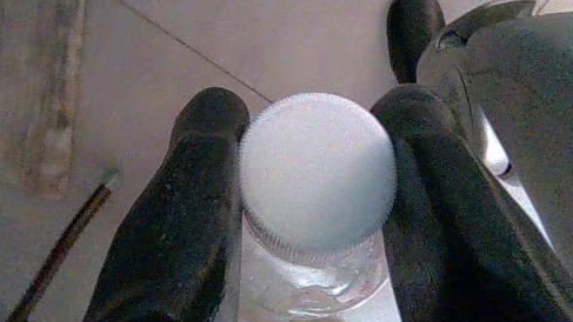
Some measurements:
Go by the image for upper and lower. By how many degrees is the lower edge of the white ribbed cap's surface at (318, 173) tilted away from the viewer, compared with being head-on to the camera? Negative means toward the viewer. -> -10
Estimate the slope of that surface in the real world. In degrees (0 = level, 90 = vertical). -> 33 degrees
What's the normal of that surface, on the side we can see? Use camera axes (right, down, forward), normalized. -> [-0.01, -0.20, -0.98]
